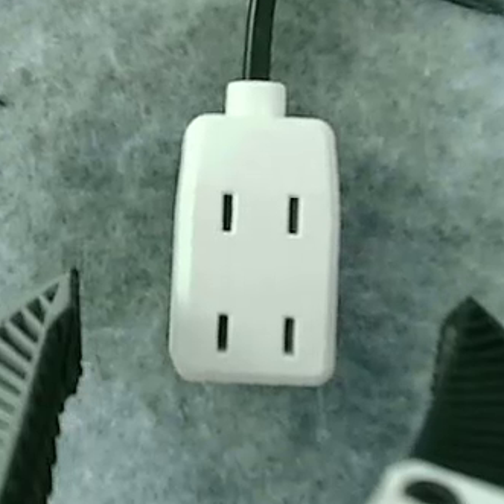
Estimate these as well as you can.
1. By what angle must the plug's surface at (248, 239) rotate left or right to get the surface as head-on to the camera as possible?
Turn it 3 degrees left.
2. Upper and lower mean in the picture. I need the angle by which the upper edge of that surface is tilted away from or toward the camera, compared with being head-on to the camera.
5 degrees away.
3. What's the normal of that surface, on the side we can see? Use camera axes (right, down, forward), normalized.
(0.05, -0.07, -1.00)
